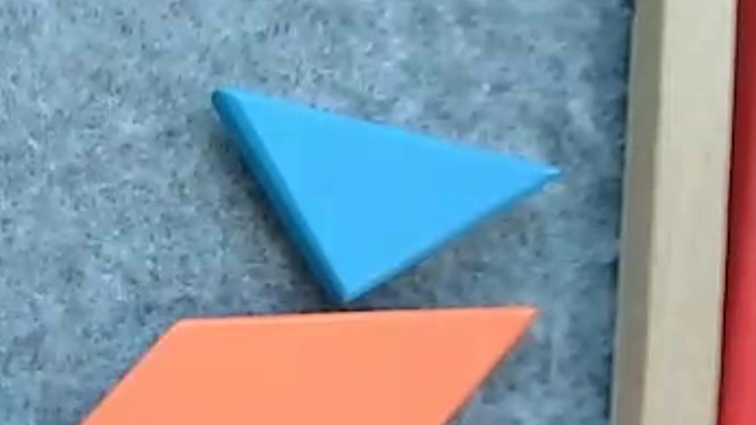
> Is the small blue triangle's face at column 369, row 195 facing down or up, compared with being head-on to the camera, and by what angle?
13° up
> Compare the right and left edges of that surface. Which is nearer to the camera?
The left edge
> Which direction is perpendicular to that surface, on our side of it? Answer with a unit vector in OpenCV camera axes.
x=0.25, y=-0.20, z=-0.95
